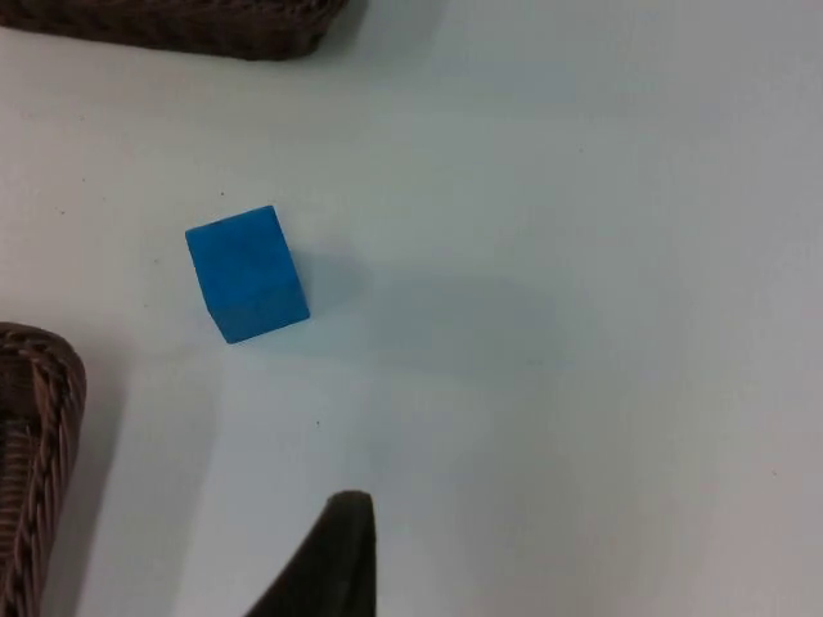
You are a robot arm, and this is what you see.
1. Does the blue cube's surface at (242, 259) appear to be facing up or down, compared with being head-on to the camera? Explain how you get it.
Normal (right, down, forward): [-0.01, -0.43, -0.90]
Result: Up.
